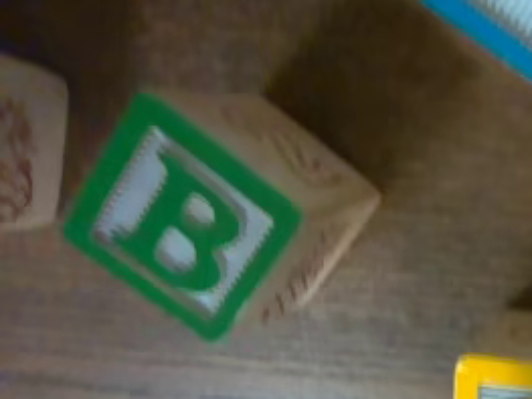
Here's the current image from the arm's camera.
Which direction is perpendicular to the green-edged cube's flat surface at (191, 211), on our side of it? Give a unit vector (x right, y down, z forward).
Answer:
(-0.52, 0.12, -0.84)
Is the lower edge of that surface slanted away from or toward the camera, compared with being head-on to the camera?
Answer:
away from the camera
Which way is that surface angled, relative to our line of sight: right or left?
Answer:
left
